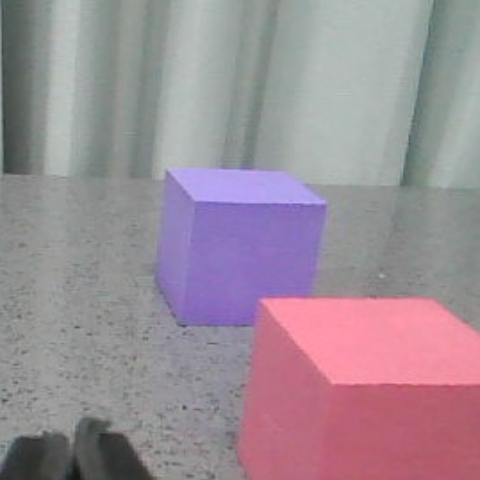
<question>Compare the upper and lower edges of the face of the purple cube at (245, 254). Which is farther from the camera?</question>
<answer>the lower edge</answer>
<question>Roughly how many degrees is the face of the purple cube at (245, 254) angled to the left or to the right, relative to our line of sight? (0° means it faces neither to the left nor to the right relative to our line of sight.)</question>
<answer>to the right by 17 deg</answer>
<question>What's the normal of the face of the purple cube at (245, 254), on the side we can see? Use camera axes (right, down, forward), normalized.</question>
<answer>(0.26, 0.33, -0.91)</answer>
